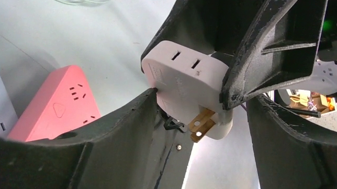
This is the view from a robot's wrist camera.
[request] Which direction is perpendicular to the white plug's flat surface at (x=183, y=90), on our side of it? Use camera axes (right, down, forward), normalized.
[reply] (-0.60, 0.66, -0.44)
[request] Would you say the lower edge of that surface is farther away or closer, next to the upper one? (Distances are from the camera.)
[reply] Farther away.
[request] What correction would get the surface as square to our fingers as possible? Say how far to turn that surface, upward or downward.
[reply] Turn it downward by 6 degrees.
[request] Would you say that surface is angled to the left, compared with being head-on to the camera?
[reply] Yes.
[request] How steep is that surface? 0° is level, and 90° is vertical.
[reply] 74 degrees.
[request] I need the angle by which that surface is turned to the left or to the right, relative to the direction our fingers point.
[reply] To the left by 32 degrees.
